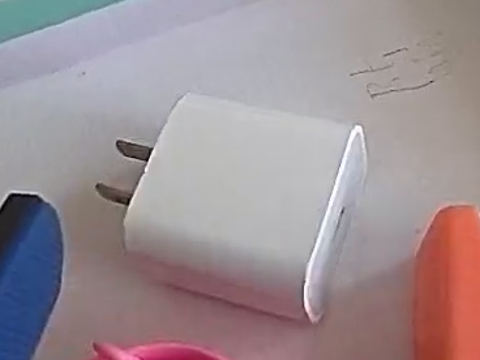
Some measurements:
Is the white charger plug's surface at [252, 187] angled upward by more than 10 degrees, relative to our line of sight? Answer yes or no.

yes

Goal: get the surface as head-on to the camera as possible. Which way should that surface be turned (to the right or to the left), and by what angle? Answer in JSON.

{"turn": "right", "degrees": 12}

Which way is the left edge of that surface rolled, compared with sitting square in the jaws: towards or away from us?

away

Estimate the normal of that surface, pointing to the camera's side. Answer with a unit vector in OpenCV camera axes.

(-0.20, -0.42, -0.88)

